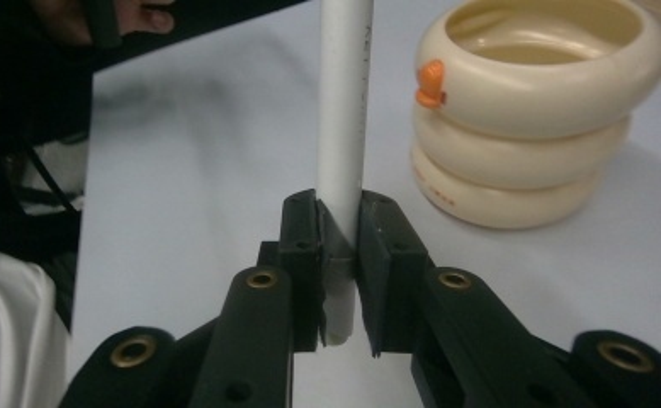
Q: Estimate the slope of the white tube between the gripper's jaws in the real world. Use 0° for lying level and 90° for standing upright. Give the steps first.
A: Ends: lower (340,343); upper (344,0)
Axis, upper to lower (right, down, forward): (0.00, 0.93, 0.37)
Up: (-0.13, -0.65, -0.75)
Result: 62°
